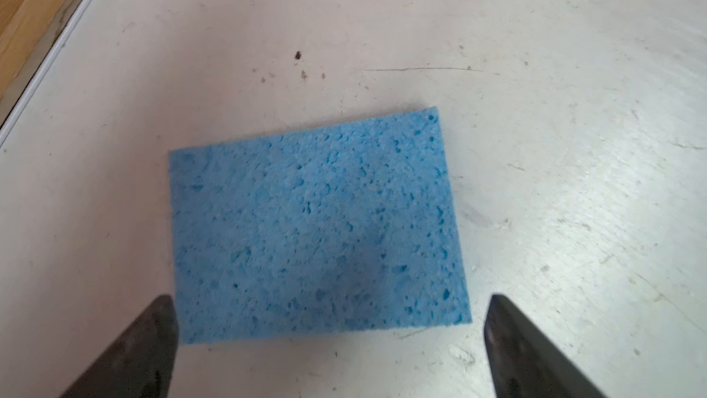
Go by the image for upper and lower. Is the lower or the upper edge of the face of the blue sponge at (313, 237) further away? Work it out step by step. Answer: Normal (right, down, forward): x=-0.15, y=0.08, z=-0.99
Result: lower
